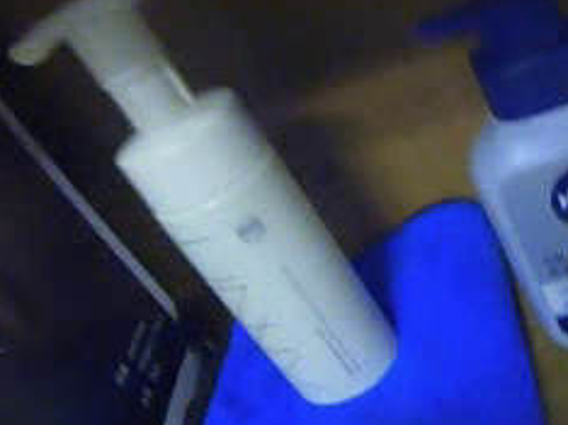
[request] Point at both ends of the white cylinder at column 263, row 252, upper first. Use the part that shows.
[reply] column 166, row 113 and column 364, row 390
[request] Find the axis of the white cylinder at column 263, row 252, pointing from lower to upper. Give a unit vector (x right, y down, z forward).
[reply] [-0.47, -0.80, -0.36]
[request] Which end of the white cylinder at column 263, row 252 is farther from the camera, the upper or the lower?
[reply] Lower
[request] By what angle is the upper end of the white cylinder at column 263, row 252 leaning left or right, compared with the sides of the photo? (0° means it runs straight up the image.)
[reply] 36 degrees left
